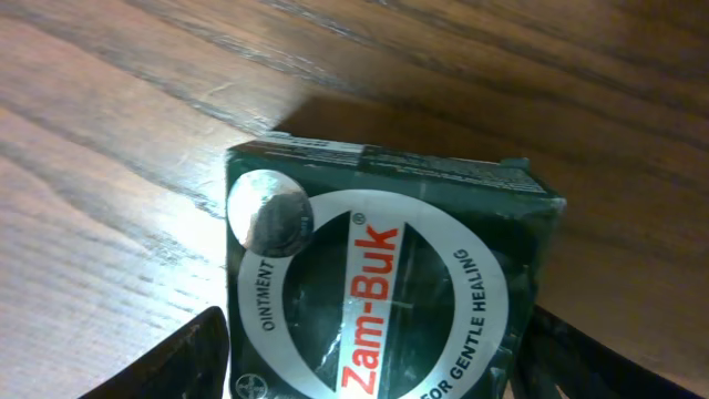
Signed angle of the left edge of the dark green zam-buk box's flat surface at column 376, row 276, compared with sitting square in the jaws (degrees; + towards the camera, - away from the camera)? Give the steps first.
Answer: Normal (right, down, forward): [-0.10, 0.30, -0.95]
Line between the fingertips: [1.00, 0.01, 0.00]
Result: -6
